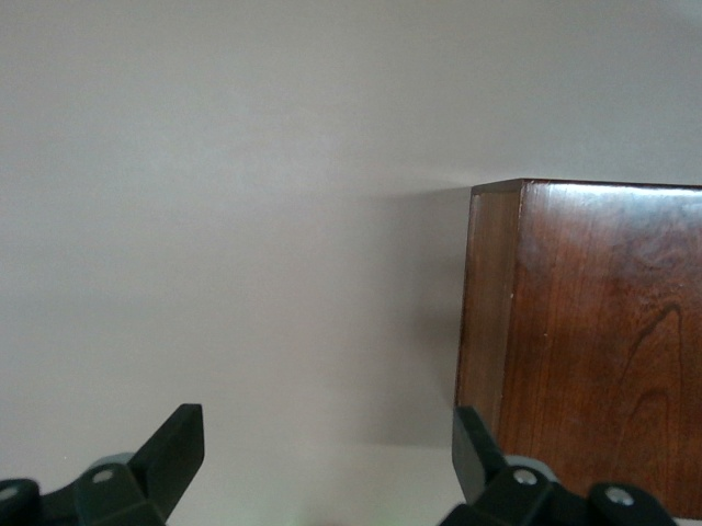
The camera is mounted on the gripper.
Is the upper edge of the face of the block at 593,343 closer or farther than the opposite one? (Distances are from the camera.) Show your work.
Normal (right, down, forward): (-0.05, 0.14, -0.99)
Result: closer
